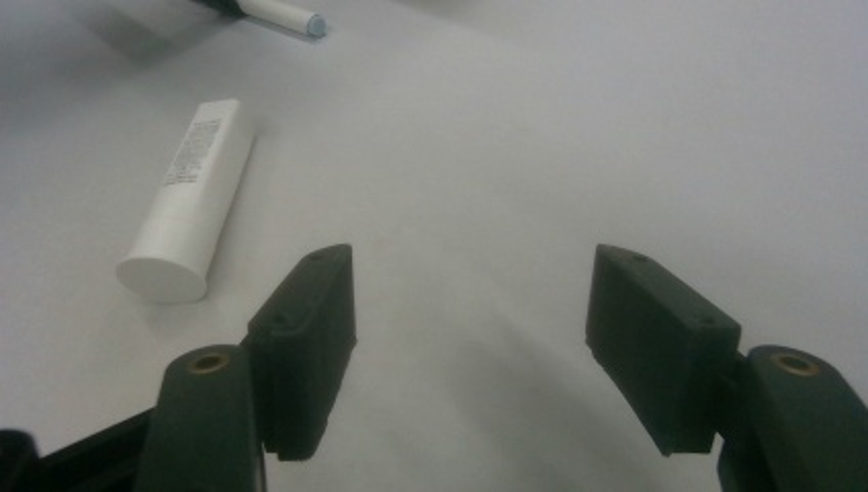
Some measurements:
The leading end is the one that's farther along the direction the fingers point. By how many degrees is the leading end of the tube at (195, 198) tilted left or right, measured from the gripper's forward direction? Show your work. Ends: upper (235, 98); lower (155, 302)
Axis, lower to upper (right, down, forward): [-0.04, -0.80, 0.60]
Fingers: [-0.01, -0.31, 0.95]
Result: Left by 2°
